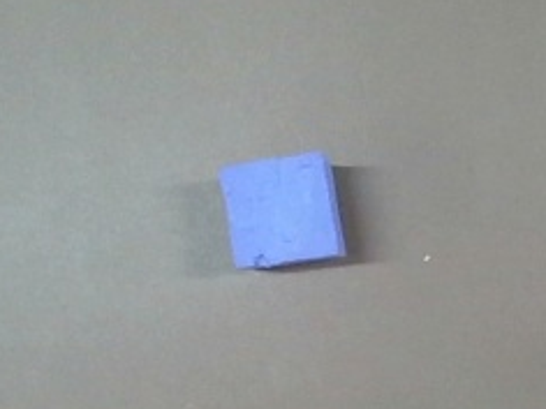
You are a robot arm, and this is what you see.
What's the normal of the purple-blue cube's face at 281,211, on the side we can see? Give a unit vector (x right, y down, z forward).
[-0.15, -0.12, -0.98]
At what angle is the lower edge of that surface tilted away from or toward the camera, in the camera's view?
toward by 7°
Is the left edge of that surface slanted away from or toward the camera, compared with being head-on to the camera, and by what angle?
away by 8°
